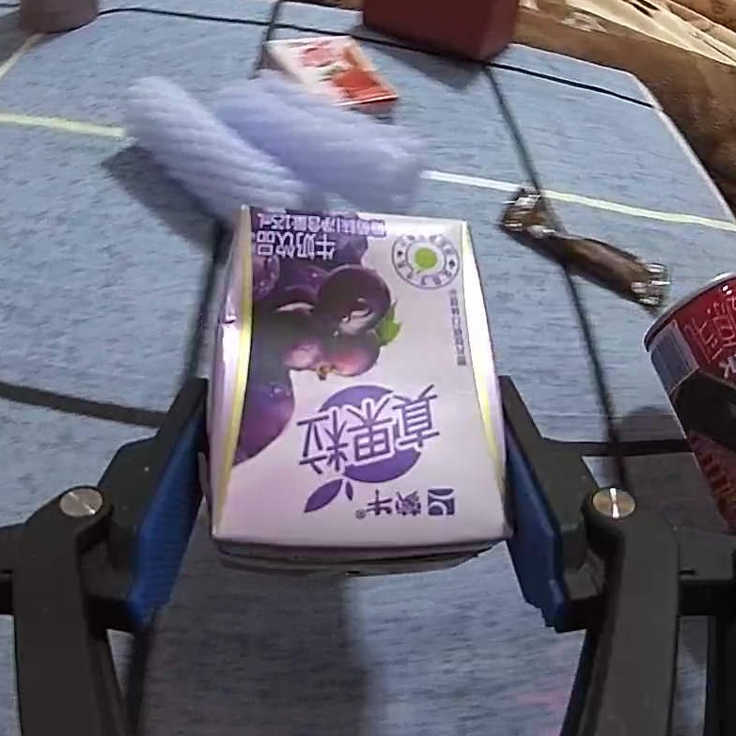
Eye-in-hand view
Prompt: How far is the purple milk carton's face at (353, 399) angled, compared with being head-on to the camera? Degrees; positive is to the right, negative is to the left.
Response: 7

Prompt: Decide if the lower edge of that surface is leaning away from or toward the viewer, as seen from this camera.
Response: Toward the viewer

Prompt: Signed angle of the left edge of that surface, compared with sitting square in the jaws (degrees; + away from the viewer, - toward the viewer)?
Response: -5

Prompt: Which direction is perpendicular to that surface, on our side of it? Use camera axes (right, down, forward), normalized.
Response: (0.13, -0.40, -0.91)

